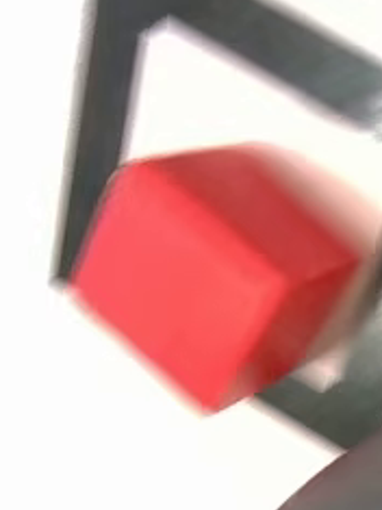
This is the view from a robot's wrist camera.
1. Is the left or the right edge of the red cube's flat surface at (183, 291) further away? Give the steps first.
Normal (right, down, forward): [-0.58, 0.20, -0.79]
Result: the left edge
